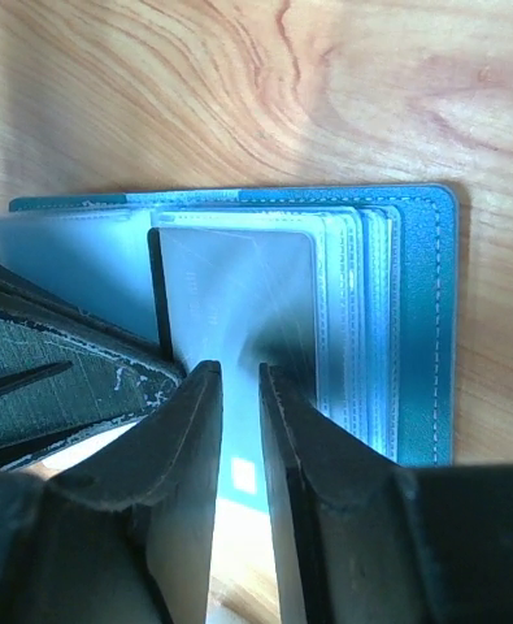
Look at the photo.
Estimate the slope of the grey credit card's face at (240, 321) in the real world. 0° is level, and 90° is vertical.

3°

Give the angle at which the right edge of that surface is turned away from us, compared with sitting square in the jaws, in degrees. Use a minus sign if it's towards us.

-33

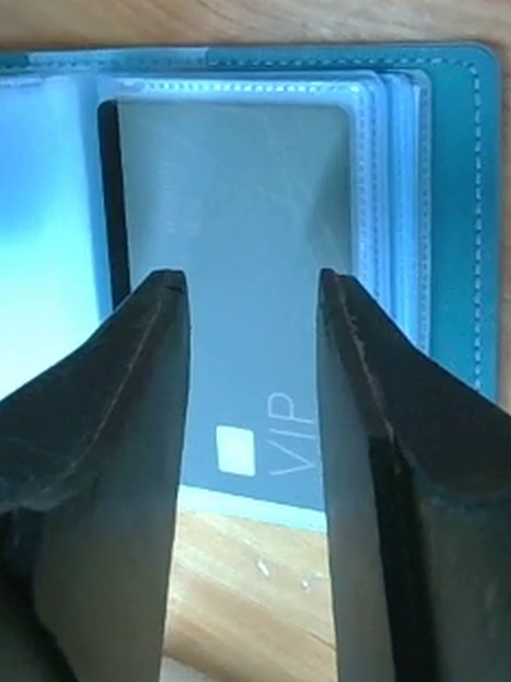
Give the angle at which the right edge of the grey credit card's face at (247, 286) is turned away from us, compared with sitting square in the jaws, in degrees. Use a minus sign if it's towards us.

-20

